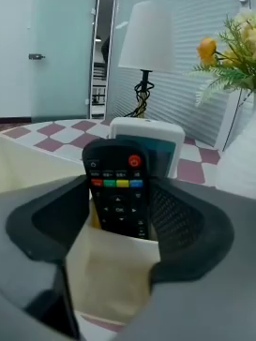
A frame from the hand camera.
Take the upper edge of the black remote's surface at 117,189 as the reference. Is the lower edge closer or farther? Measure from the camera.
farther
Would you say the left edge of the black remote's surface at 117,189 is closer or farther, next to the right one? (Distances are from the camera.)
farther
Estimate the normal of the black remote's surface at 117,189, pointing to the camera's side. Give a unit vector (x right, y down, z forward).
x=-0.07, y=0.55, z=-0.83
